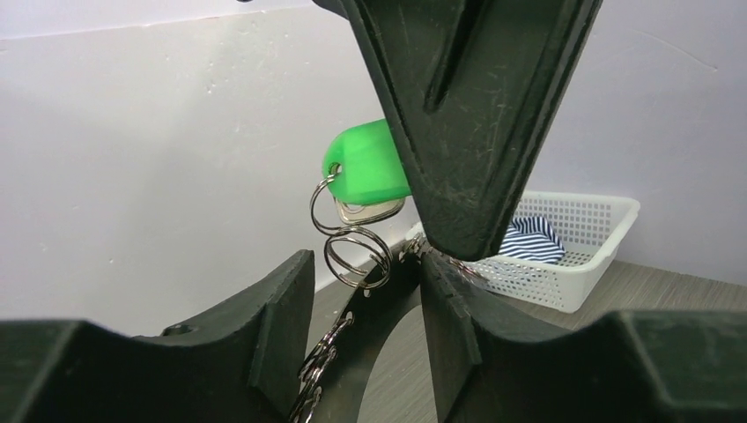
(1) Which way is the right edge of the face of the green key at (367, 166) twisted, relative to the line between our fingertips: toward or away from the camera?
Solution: Toward.
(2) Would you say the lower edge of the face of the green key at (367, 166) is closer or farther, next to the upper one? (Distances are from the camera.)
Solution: Closer.
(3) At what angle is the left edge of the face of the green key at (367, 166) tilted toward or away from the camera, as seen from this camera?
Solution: 22° away.
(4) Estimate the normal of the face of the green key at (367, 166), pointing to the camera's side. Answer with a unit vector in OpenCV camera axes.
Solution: [-0.34, -0.17, -0.92]
